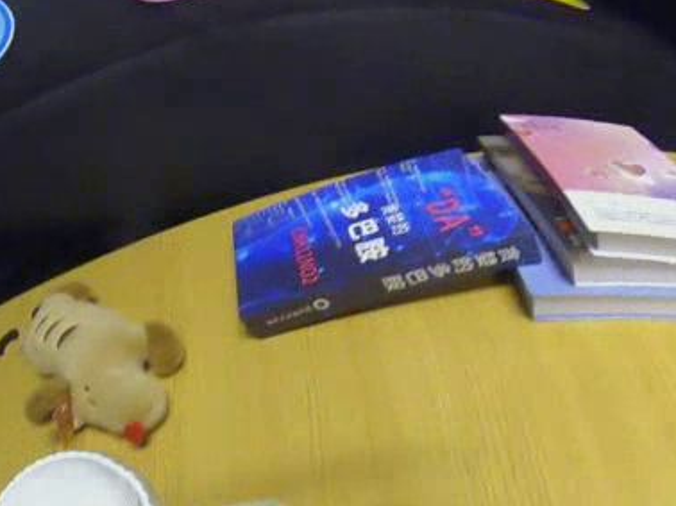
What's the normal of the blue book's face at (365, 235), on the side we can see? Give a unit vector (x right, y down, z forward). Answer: [-0.41, -0.69, -0.59]
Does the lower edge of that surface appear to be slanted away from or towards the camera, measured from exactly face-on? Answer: Towards.
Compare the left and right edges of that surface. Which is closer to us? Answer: Right.
